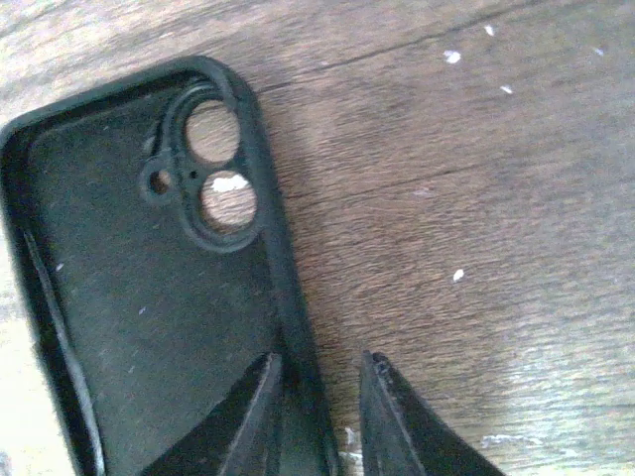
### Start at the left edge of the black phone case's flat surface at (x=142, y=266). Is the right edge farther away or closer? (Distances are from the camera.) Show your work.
Normal (right, down, forward): (-0.20, 0.11, -0.97)
Result: Closer.

